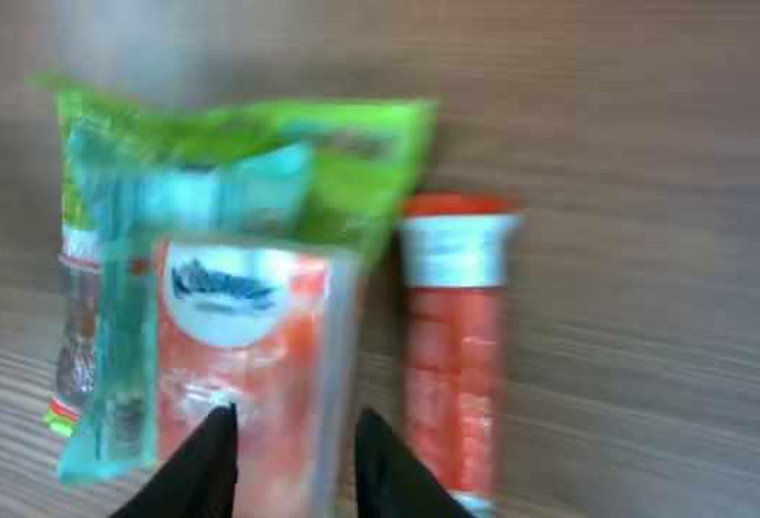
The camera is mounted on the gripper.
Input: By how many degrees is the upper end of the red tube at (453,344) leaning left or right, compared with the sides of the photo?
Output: 1° right
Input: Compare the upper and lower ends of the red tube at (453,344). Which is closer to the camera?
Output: the upper end
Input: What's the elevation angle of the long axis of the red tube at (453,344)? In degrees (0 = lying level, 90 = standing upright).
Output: 3°
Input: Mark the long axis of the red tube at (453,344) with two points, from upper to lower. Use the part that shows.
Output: (456,194) and (449,510)
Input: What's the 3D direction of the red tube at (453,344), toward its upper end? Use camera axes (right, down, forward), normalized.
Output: (-0.02, -0.97, -0.24)
